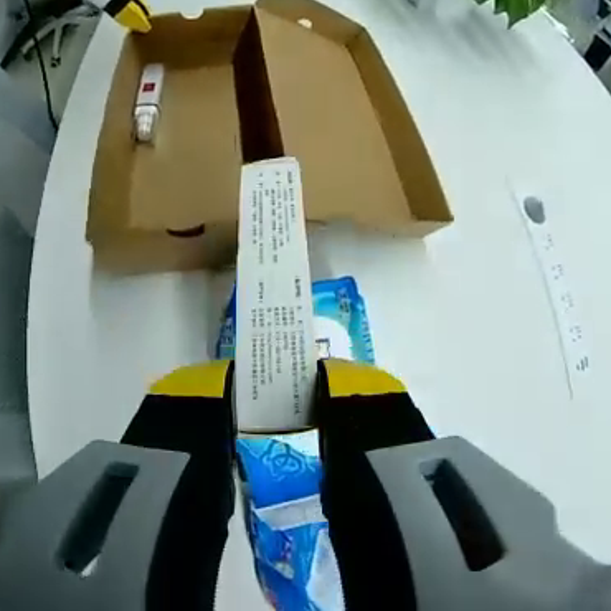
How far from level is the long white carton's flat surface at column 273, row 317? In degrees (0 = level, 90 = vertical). 9°
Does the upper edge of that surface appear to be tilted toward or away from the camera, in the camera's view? Away
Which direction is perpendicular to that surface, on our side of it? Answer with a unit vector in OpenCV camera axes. [-0.01, -0.28, -0.96]
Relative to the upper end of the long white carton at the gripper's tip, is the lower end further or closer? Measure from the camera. Closer
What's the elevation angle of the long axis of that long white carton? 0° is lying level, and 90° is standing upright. 4°
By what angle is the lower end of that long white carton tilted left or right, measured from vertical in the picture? 0°
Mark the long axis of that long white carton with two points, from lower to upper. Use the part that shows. column 273, row 432 and column 273, row 159
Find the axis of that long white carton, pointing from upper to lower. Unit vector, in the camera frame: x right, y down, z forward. [0.04, 0.96, -0.28]
